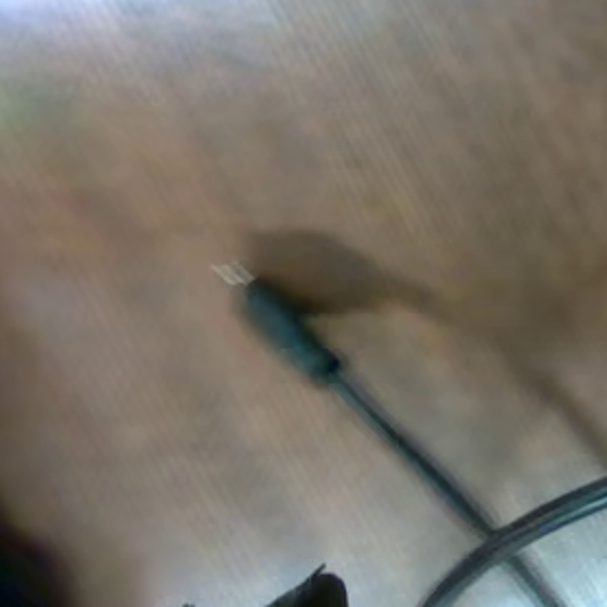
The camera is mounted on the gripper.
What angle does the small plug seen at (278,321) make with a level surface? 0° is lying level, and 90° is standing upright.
4 degrees
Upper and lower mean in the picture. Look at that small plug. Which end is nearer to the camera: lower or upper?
Lower
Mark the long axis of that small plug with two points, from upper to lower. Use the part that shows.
(223,259) and (331,380)
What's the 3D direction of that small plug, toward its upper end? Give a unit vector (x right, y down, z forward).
[-0.60, -0.73, 0.33]
